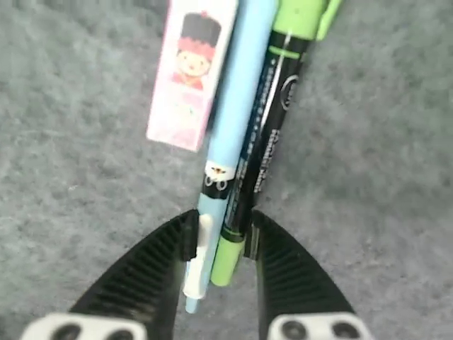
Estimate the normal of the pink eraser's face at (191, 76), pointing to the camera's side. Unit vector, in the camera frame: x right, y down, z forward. x=-0.02, y=0.47, z=-0.88
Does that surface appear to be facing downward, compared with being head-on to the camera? Yes.
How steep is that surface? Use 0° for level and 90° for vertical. 1 degree.
